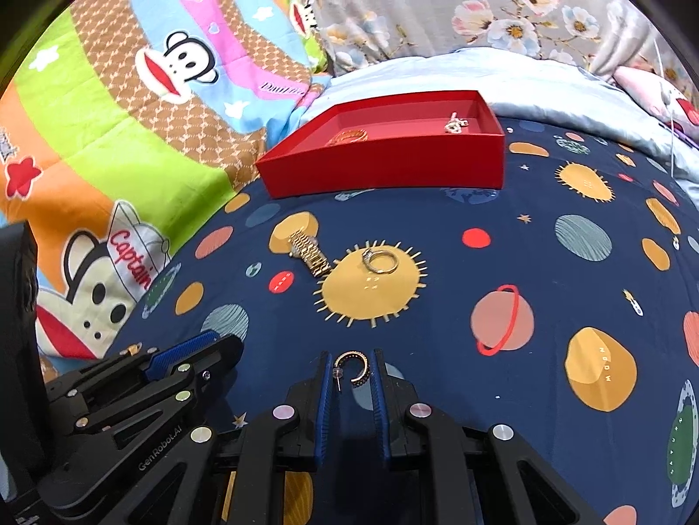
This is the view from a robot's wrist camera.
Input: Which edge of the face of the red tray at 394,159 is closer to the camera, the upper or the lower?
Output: upper
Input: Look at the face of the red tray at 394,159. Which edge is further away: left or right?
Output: left
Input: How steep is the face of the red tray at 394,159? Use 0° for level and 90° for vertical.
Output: 89°
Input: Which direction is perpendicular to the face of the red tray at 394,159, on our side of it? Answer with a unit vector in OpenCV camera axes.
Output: x=-0.30, y=0.72, z=-0.62
